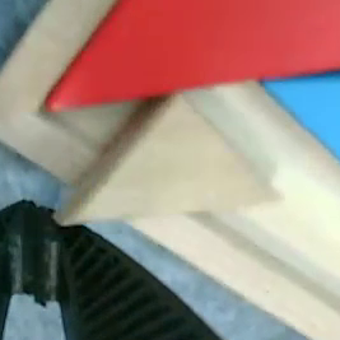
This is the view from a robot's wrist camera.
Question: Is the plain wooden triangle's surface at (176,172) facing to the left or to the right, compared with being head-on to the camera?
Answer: to the right

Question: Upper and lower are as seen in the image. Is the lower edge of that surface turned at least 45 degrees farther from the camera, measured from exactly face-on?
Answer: nope

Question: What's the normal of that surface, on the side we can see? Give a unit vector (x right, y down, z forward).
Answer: x=0.30, y=0.48, z=-0.83

